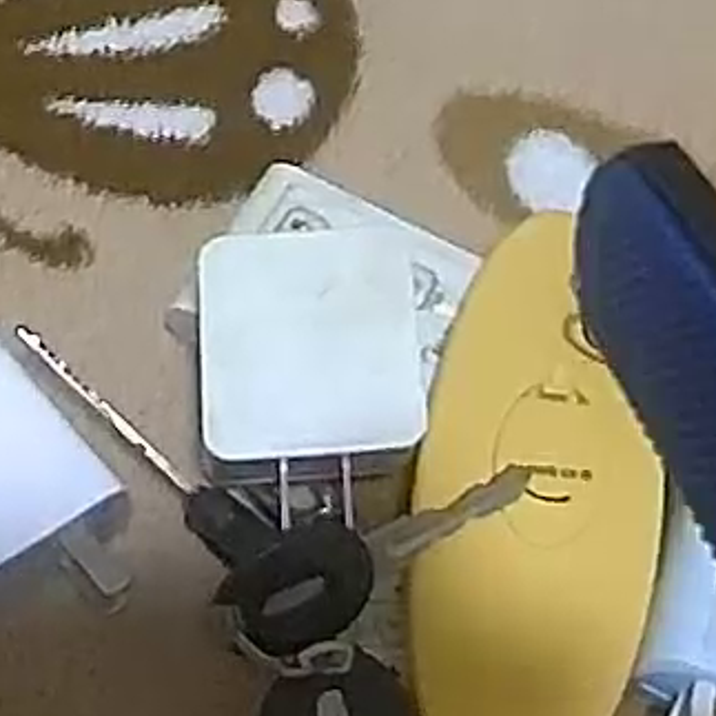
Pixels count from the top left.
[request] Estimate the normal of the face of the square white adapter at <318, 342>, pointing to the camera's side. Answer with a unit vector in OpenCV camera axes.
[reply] (0.12, -0.32, -0.94)
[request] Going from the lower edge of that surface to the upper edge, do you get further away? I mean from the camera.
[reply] Yes
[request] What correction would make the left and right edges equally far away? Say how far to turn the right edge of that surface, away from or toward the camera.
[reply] Turn it toward the camera by 6 deg
